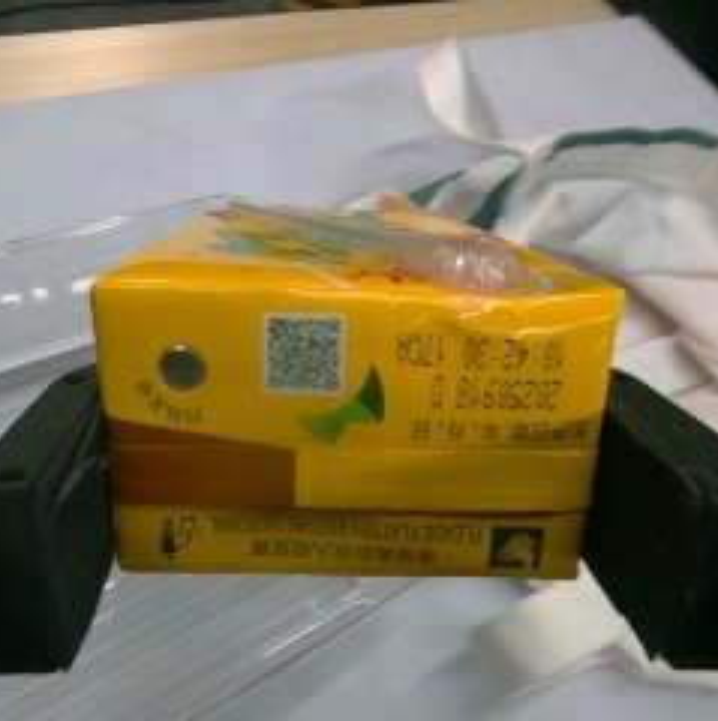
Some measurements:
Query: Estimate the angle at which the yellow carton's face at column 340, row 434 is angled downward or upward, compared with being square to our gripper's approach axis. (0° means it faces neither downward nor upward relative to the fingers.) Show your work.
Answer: Normal (right, down, forward): [0.09, 0.32, -0.94]
Fingers: [-0.12, -0.30, 0.95]
Result: Down by 1°
